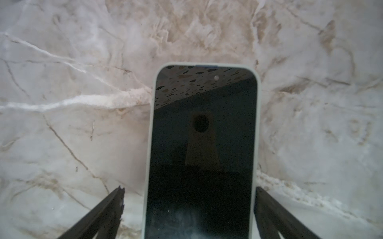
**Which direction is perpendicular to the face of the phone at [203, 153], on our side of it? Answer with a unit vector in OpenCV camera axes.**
[-0.05, -0.02, -1.00]

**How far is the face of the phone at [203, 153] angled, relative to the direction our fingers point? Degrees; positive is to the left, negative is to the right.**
6

